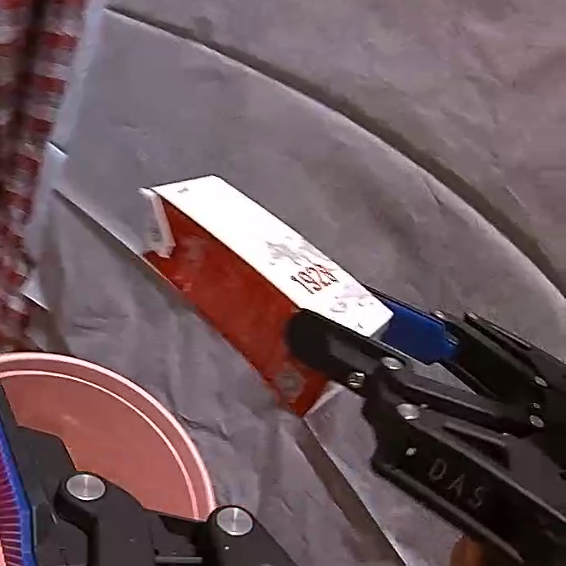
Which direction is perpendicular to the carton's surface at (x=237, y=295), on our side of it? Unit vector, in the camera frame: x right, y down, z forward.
x=-0.53, y=0.21, z=-0.82
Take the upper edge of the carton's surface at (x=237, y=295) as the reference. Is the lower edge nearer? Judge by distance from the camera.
No
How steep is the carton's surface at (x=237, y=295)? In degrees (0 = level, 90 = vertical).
84°
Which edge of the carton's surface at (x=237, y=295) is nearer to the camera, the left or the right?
The right edge
